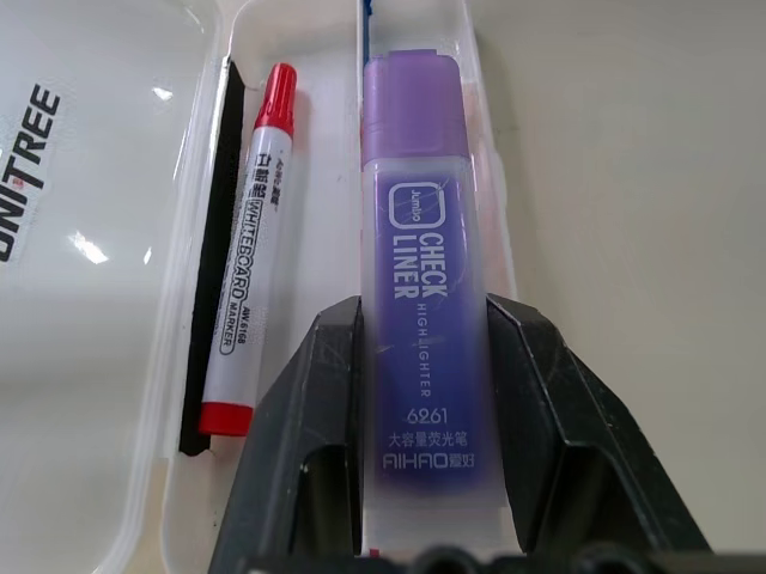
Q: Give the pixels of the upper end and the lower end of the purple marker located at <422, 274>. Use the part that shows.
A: <413, 50> and <431, 495>
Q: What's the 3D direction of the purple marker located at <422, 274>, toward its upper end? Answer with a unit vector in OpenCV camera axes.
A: [-0.01, -0.93, 0.37]
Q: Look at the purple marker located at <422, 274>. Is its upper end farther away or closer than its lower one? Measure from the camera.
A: farther away
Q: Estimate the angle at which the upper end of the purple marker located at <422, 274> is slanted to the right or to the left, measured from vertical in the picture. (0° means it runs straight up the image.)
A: 2 degrees to the left
